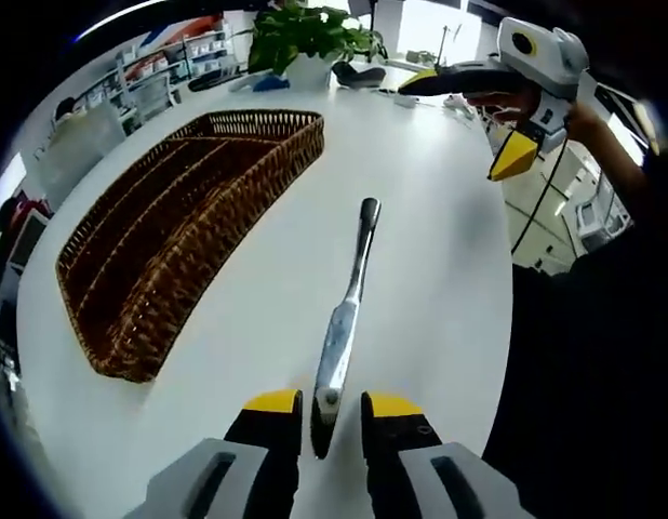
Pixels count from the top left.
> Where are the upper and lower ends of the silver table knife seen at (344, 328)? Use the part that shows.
(373, 198) and (310, 455)
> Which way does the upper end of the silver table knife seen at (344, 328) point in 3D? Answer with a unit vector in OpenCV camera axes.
(0.24, -0.77, 0.59)
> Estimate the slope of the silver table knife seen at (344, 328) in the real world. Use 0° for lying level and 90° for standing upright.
2°
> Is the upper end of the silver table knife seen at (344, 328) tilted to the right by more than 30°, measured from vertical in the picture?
No
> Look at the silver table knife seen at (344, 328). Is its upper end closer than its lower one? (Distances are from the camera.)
No
